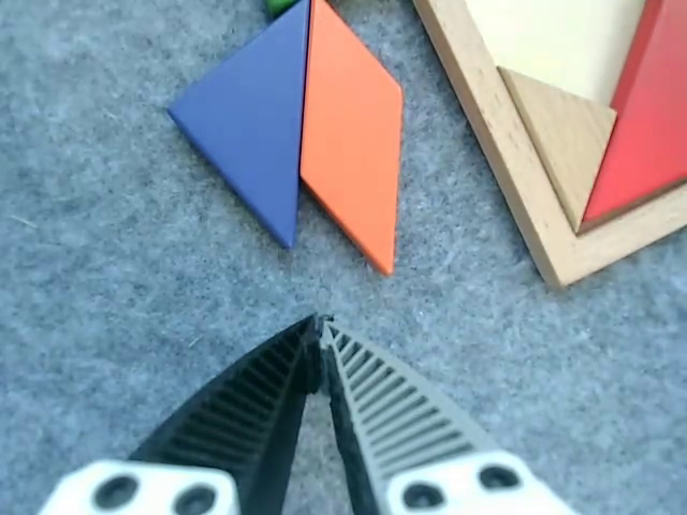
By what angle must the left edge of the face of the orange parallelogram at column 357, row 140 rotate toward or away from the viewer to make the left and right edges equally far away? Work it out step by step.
Normal (right, down, forward): [0.09, -0.04, -0.99]
Result: turn it 7 deg away from the viewer

